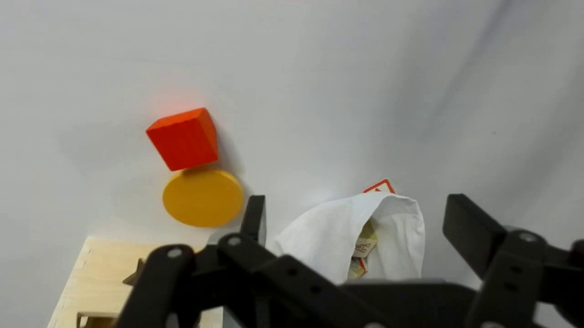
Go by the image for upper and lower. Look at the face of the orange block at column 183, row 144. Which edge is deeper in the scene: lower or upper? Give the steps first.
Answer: Normal (right, down, forward): x=0.13, y=0.58, z=-0.80
Result: the lower edge
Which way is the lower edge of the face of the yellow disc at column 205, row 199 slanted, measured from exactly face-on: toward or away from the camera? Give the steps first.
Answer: Normal (right, down, forward): x=0.14, y=0.58, z=-0.80
Result: away from the camera
